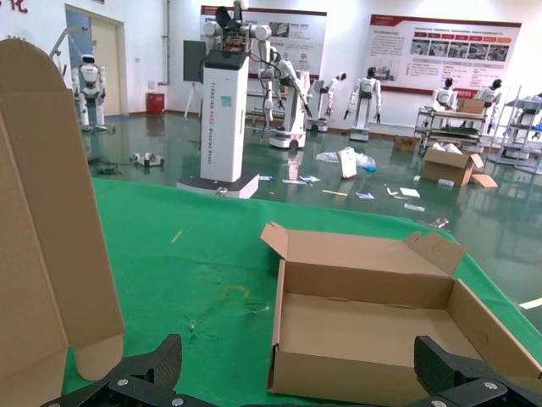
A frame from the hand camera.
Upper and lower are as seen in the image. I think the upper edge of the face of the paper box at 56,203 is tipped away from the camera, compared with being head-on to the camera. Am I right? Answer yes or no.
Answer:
no
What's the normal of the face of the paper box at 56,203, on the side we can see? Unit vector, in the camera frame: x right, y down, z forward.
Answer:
(0.54, 0.28, -0.79)
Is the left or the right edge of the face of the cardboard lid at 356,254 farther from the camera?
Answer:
right
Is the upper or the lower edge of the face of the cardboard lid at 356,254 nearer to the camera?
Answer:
lower
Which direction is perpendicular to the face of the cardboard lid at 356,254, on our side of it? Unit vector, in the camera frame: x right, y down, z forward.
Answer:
(0.08, -0.96, -0.25)
